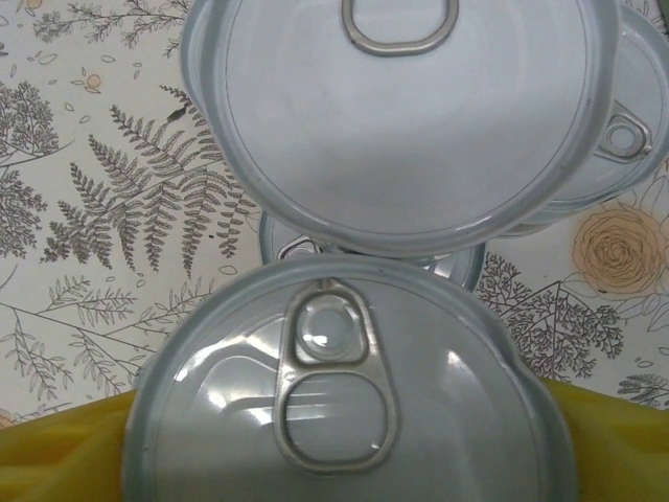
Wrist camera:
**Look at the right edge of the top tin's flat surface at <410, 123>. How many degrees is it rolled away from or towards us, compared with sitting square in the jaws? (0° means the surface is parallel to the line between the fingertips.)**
5° towards

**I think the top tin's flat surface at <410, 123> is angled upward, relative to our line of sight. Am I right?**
Yep

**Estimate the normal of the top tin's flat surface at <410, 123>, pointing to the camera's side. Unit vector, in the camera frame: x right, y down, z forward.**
x=-0.11, y=-0.07, z=-0.99

